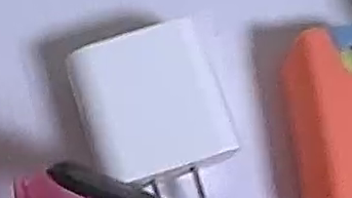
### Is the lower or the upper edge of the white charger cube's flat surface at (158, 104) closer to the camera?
The lower edge

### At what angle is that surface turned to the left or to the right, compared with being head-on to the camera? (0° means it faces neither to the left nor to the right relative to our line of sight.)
4° to the right

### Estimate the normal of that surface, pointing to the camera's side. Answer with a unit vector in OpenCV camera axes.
x=0.09, y=-0.25, z=-0.96

